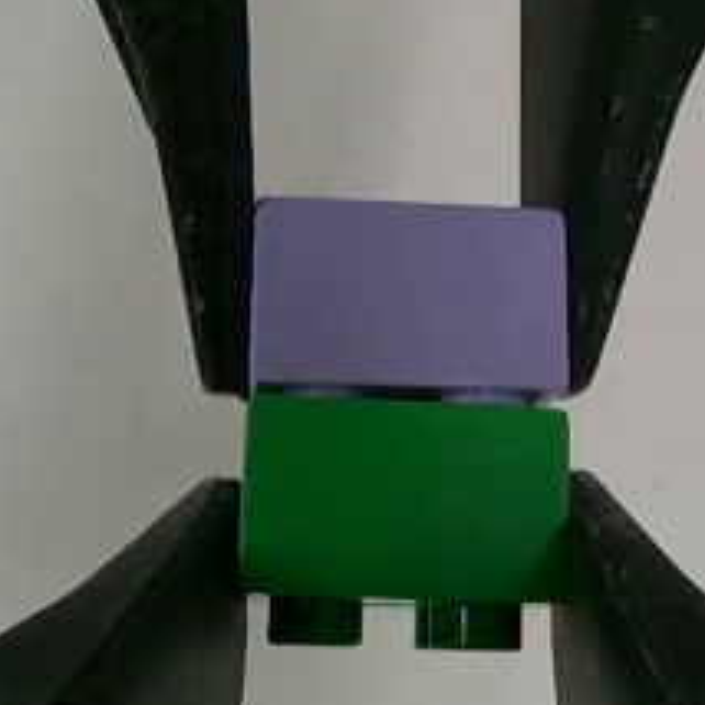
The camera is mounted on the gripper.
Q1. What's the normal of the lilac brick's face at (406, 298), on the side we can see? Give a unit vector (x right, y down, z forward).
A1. (0.07, -0.15, -0.99)

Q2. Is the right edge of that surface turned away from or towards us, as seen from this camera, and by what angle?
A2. away by 6 degrees

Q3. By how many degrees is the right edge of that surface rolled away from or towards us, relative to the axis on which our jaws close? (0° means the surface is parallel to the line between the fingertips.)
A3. away by 9 degrees

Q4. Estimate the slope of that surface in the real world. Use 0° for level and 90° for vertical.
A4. 13 degrees

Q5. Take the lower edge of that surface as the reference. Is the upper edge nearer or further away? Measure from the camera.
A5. further away

